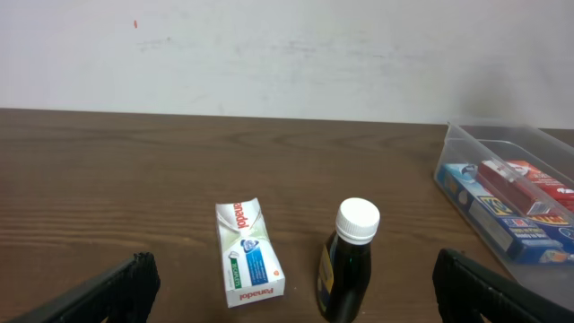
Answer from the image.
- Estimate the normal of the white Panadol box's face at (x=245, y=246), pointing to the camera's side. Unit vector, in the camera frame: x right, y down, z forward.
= [-0.04, -0.85, -0.53]
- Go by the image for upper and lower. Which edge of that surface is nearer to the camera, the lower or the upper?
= The lower edge.
